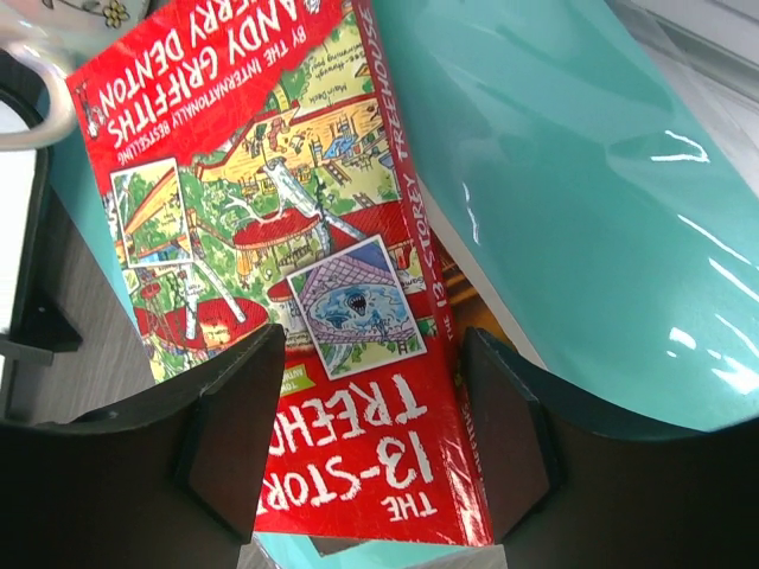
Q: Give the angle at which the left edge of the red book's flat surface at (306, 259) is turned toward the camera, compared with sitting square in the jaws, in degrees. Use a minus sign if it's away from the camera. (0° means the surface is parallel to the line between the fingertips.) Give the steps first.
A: Normal (right, down, forward): (-0.39, 0.16, -0.90)
Line between the fingertips: (1.00, 0.01, 0.00)
Result: -23
